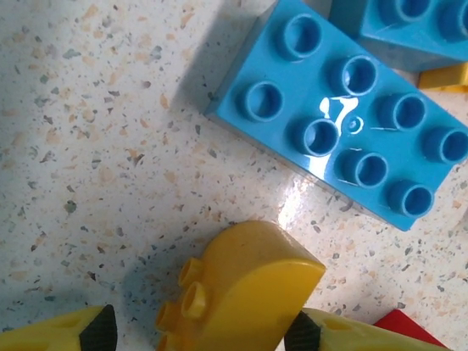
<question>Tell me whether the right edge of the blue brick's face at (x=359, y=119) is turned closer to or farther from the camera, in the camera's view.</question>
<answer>farther from the camera</answer>
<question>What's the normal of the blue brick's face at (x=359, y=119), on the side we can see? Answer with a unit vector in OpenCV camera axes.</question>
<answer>[0.22, 0.16, -0.96]</answer>
